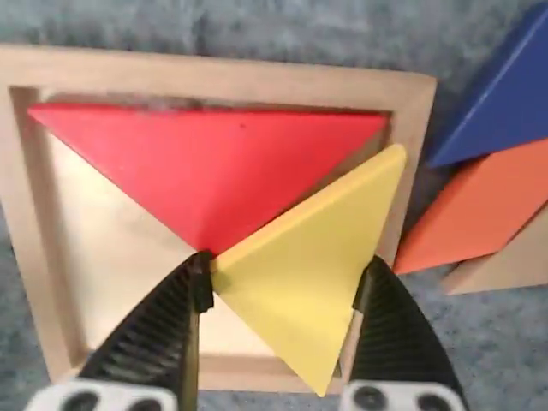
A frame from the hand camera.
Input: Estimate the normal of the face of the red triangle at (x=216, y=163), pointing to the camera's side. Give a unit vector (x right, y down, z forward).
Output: [-0.02, 0.45, -0.89]
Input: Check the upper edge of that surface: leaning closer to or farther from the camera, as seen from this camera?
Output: closer
